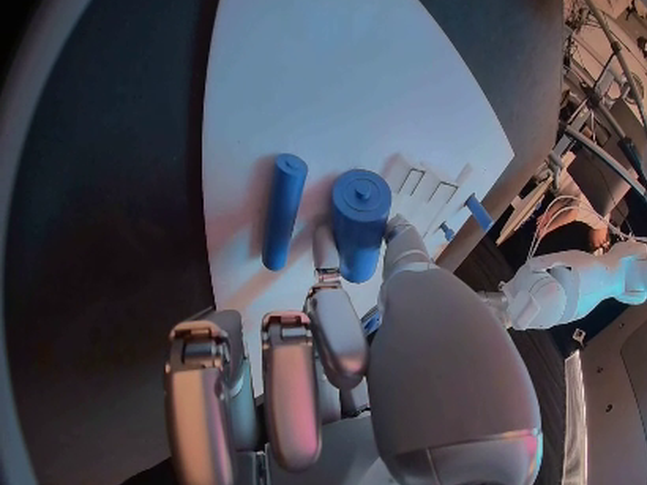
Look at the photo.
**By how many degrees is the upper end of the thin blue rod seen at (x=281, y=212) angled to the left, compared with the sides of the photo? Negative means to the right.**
-12

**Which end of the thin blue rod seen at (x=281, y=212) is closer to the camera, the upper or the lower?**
Upper

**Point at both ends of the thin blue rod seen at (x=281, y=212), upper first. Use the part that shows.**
(x=294, y=155) and (x=271, y=270)

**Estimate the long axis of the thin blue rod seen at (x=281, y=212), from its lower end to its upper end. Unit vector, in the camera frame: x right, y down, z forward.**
(0.31, -0.70, -0.64)

